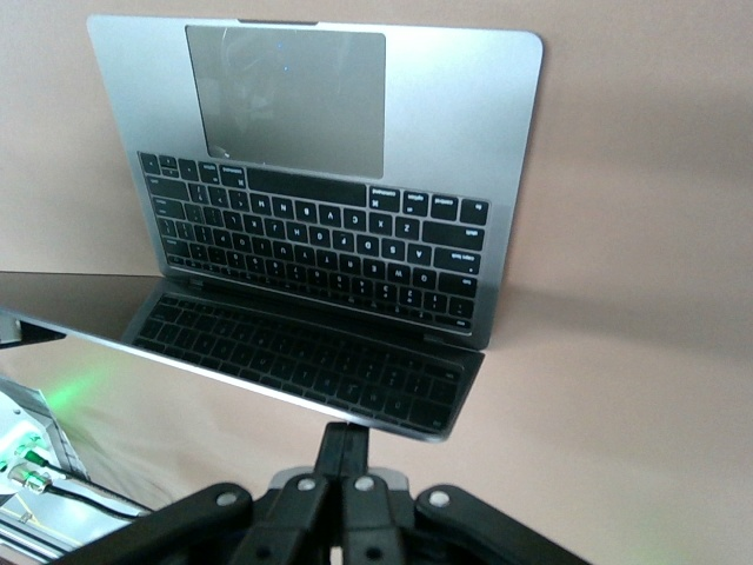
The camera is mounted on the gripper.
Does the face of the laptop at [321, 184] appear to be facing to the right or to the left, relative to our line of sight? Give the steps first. Normal (right, down, forward): x=-0.34, y=0.50, z=-0.80
Result: To the left.
